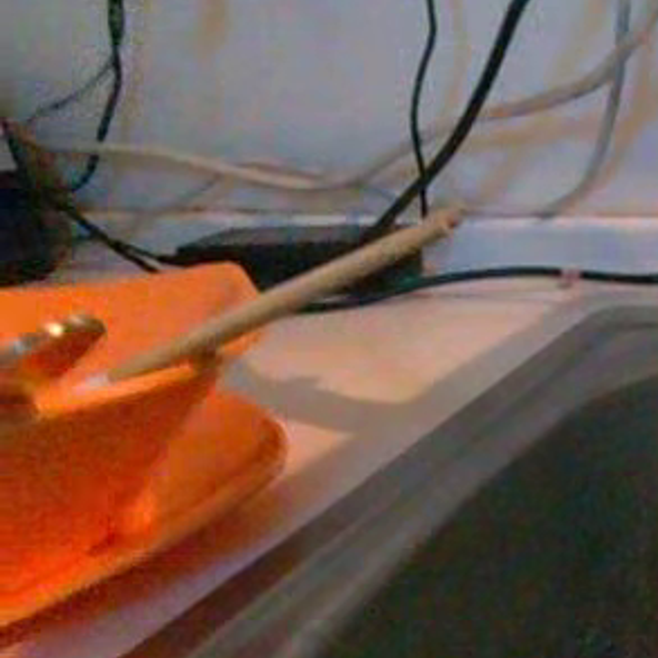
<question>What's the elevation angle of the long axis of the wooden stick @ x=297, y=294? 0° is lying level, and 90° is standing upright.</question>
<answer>22°</answer>
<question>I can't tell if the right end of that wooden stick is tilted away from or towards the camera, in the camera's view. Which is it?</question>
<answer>towards</answer>
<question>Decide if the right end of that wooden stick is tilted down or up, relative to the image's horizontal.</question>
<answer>up</answer>
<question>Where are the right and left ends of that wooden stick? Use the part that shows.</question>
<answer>x=463, y=214 and x=109, y=384</answer>
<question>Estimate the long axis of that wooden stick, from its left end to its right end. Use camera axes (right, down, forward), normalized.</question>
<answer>x=0.64, y=-0.32, z=-0.70</answer>
